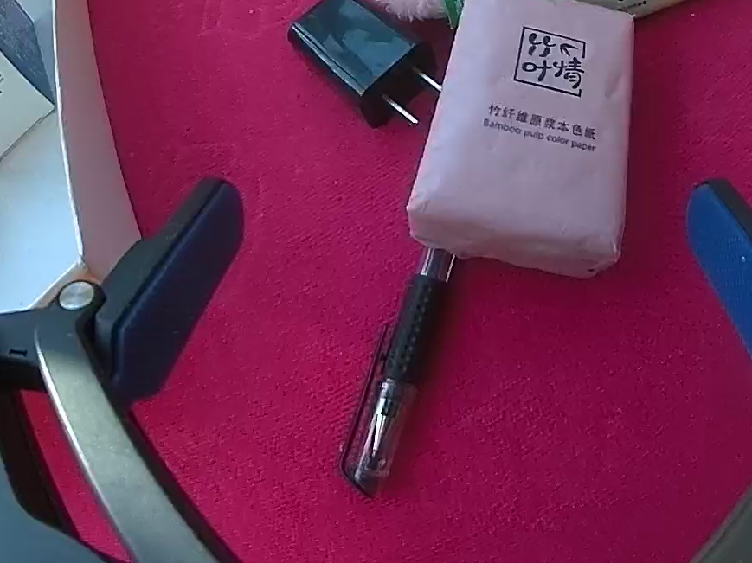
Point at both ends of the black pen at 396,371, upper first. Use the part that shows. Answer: 438,248 and 353,490
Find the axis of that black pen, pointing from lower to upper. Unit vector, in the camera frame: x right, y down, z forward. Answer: x=0.34, y=-0.94, z=0.06
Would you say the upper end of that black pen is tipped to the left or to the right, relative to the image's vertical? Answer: Right.
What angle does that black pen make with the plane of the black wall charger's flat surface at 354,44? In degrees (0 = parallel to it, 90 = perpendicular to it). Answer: 2 degrees.
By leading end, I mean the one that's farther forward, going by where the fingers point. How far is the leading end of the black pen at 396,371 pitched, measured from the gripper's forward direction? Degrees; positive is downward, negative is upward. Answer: -41
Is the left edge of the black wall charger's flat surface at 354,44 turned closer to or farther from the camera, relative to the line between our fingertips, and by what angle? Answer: 9 degrees farther.
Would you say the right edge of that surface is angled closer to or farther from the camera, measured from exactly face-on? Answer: Closer.
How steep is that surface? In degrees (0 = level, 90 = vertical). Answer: 1 degree.
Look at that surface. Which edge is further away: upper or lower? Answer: Upper.
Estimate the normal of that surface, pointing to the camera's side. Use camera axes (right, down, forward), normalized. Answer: x=-0.29, y=-0.20, z=-0.94
